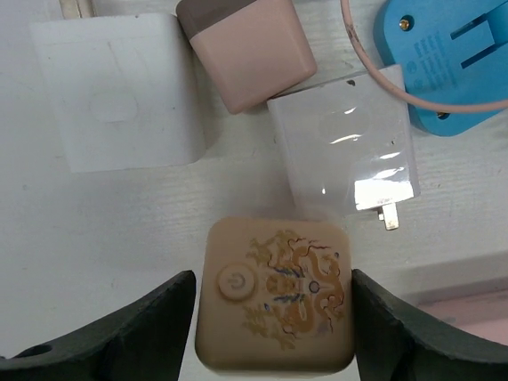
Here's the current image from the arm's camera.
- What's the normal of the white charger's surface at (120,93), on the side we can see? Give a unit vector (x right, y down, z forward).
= x=-0.06, y=0.27, z=-0.96
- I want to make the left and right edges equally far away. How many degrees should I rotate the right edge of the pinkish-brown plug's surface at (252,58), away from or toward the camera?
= Turn it 4 degrees away from the camera
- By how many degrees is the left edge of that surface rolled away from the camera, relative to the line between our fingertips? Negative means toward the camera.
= -1
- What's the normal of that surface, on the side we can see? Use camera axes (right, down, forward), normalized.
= x=-0.07, y=0.27, z=-0.96
